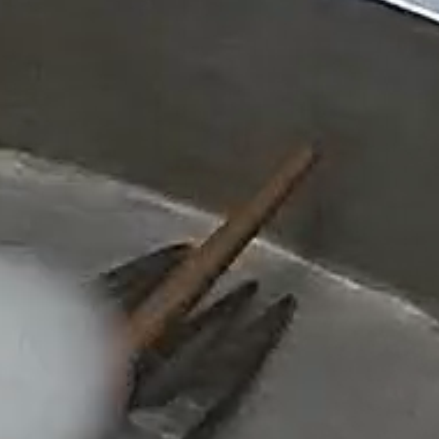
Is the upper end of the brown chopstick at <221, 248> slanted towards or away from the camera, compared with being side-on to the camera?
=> Away.
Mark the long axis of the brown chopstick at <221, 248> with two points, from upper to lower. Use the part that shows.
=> <314, 148> and <125, 347>
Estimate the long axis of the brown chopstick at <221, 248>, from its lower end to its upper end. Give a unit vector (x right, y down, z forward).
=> x=0.63, y=-0.65, z=0.42
